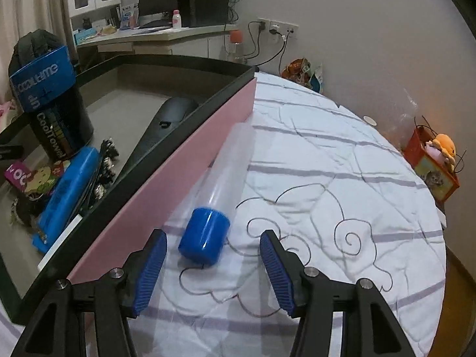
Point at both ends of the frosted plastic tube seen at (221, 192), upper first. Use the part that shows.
(246, 122) and (195, 262)

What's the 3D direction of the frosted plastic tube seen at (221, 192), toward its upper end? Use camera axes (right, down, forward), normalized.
[0.21, -0.69, 0.70]

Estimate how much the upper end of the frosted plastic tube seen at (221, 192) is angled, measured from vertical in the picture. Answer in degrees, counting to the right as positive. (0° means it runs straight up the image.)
20

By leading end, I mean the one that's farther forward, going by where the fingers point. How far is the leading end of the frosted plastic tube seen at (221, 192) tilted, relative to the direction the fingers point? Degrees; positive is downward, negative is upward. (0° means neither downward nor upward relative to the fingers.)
-33

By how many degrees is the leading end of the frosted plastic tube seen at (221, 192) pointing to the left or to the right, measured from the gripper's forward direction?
To the right by 20°.

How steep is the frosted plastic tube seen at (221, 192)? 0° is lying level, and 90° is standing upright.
3°.

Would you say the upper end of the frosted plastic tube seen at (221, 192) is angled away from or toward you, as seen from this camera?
Away from me.

